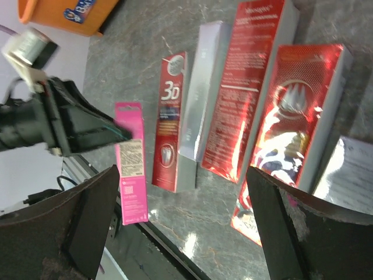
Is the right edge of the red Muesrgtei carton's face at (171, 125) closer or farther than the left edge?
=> closer
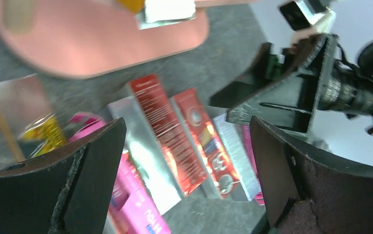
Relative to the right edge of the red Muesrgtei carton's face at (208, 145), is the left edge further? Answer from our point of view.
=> nope
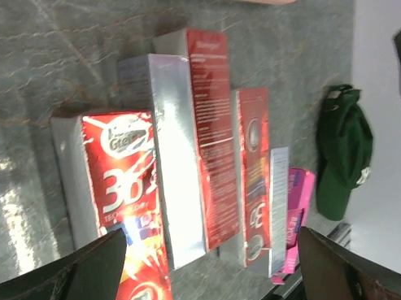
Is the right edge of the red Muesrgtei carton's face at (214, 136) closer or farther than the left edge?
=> farther
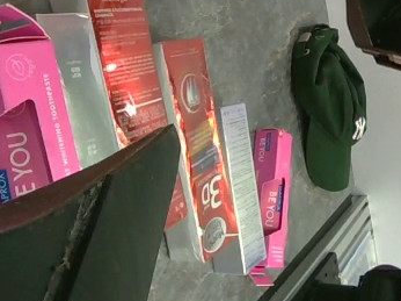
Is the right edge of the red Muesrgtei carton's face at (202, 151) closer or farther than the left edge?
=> farther
